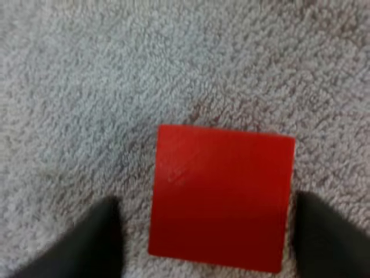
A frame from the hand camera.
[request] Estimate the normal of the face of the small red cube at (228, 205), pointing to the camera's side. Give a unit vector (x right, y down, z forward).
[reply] x=-0.15, y=0.00, z=-0.99
